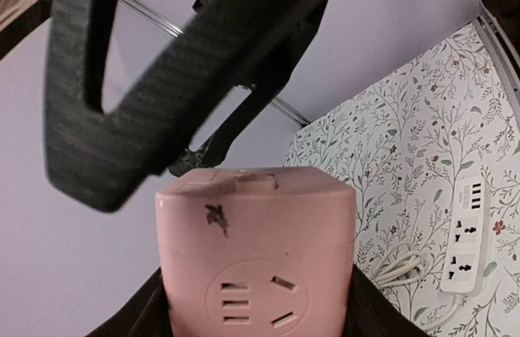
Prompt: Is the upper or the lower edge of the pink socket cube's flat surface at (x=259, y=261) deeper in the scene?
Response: the lower edge

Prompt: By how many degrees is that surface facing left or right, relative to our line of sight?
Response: 2° right

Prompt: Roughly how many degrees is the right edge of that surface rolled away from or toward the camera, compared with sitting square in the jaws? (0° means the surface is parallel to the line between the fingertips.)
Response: 2° away from the camera

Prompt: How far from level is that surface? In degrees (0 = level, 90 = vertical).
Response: 75°

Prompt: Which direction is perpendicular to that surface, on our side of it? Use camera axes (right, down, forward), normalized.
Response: [0.04, 0.09, -1.00]

